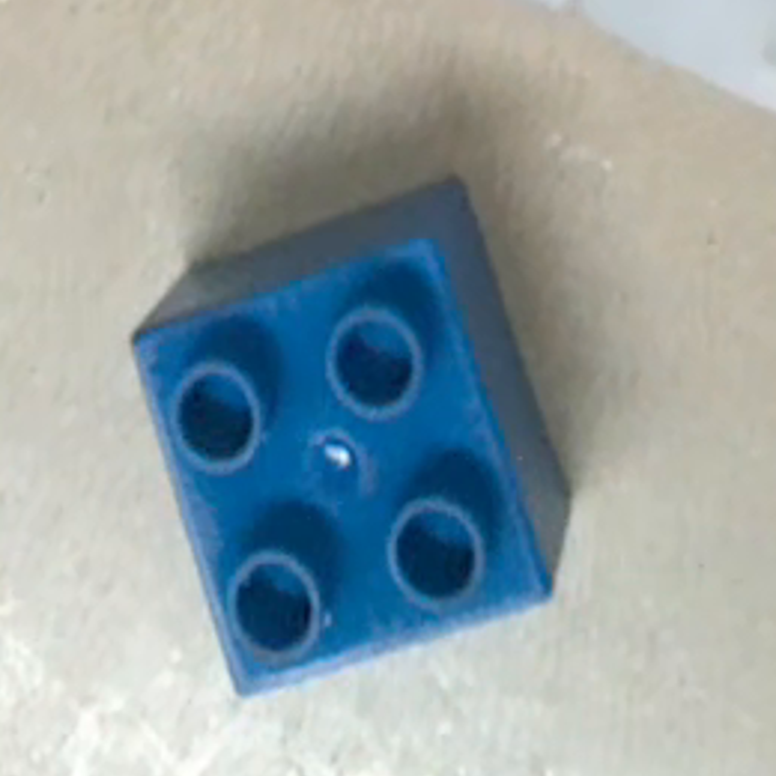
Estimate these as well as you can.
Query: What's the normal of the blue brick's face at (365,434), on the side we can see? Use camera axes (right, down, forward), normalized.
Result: [-0.14, 0.33, -0.93]
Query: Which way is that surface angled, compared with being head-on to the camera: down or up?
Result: down
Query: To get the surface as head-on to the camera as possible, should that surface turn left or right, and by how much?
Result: turn it right by 9 degrees
